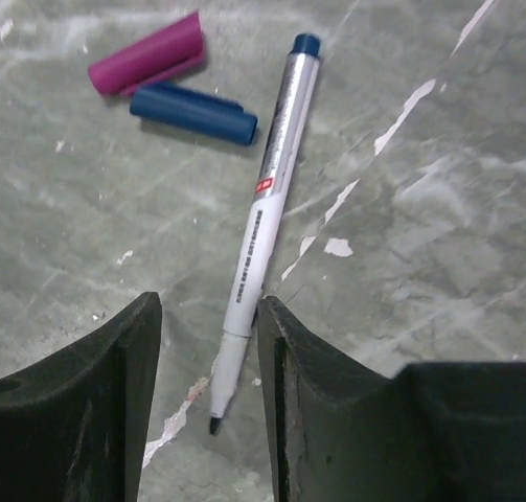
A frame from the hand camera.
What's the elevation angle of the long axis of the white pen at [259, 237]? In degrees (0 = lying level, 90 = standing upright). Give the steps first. Ends: upper [309, 34]; lower [211, 434]
Axis, lower to upper (right, down, forward): [0.24, -0.97, -0.05]
Up: [-0.03, 0.00, -1.00]
Result: 2°
